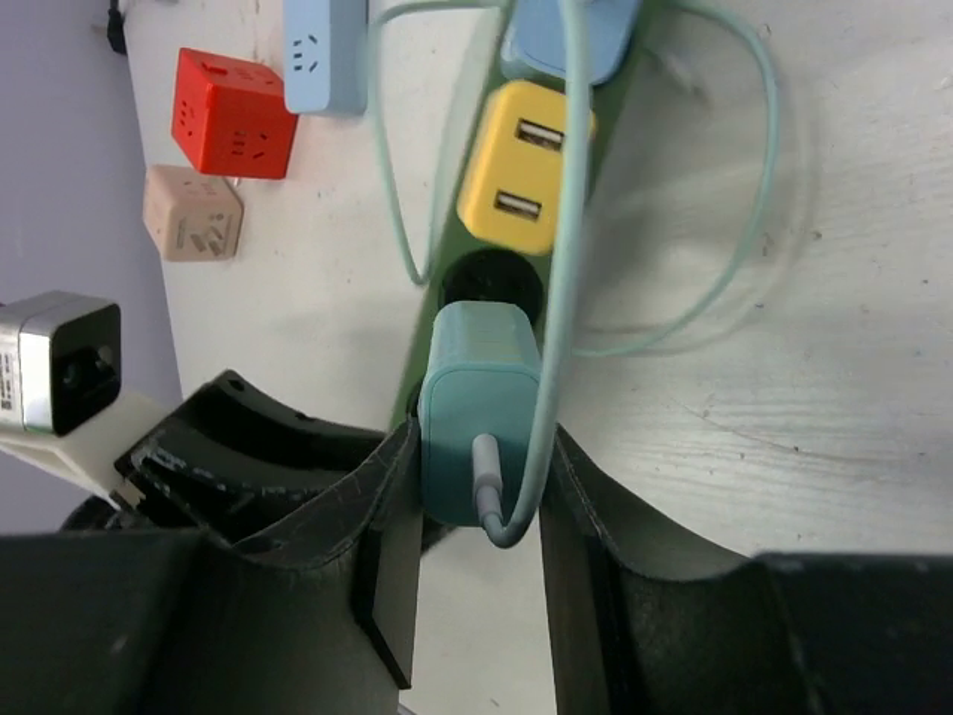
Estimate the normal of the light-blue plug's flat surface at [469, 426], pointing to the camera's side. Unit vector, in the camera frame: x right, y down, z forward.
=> (0.04, 0.24, -0.97)
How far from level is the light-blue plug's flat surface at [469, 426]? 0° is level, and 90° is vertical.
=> 49 deg
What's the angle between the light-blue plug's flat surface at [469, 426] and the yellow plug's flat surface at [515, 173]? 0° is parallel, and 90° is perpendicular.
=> 5 deg
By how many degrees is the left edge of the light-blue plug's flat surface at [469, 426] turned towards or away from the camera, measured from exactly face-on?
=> towards the camera by 2 deg
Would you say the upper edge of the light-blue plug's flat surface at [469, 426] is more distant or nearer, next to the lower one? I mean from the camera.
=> nearer
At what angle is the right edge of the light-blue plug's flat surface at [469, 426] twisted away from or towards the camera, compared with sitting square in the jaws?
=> away from the camera by 3 deg
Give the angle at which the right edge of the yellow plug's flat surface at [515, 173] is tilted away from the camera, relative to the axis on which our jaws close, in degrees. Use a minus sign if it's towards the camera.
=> 1
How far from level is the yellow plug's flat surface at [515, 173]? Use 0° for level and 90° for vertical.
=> 46 deg
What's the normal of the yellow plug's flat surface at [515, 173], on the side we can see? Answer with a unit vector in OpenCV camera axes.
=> (-0.01, 0.31, -0.95)
